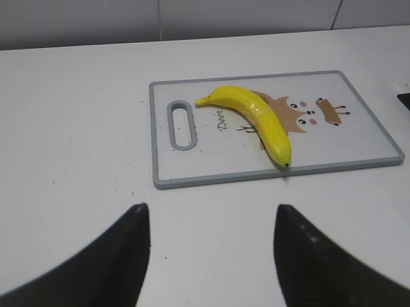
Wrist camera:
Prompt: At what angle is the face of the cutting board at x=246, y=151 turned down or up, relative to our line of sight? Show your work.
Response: Normal (right, down, forward): x=0.04, y=-0.65, z=-0.76
Result: 41° up.

